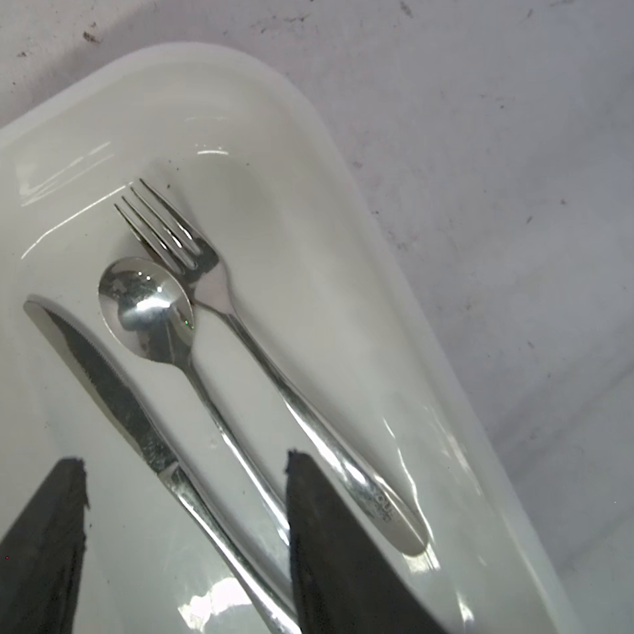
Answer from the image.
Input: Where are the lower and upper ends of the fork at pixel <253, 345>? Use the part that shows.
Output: <416, 557> and <129, 183>
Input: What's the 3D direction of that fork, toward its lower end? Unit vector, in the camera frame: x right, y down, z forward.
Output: (0.64, 0.76, 0.11)
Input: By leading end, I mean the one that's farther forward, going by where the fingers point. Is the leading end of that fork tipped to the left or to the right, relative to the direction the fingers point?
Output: To the left.
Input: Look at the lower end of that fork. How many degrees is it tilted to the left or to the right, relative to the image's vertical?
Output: 38° to the right.
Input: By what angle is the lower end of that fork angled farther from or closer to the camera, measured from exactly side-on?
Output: 5° farther from the camera.
